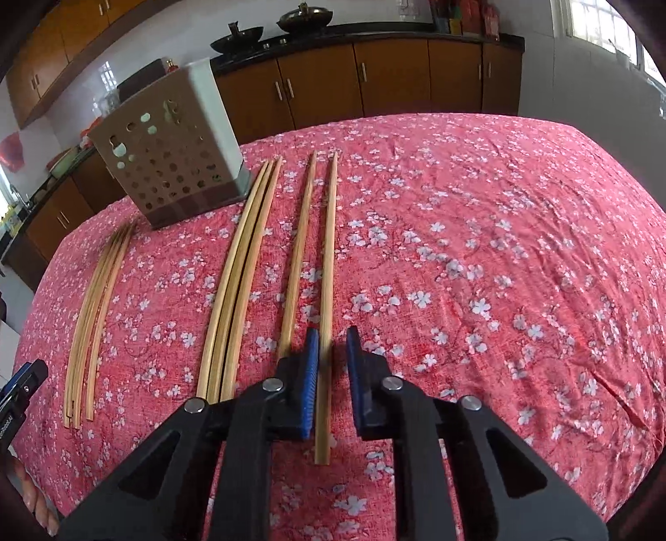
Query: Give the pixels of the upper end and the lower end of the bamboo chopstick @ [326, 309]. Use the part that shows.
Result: [333, 151] and [321, 464]
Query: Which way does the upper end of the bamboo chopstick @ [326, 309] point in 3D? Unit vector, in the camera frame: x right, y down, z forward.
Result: x=0.02, y=-0.80, z=0.60
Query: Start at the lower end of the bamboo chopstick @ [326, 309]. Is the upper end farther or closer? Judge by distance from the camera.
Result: Farther.
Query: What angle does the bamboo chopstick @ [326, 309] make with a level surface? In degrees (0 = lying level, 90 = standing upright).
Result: 1 deg.
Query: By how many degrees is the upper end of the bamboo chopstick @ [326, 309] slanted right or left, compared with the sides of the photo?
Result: 2 deg right.
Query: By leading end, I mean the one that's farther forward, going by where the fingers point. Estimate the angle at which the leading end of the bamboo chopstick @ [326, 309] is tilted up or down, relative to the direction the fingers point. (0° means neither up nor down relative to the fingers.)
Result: 38 deg up.
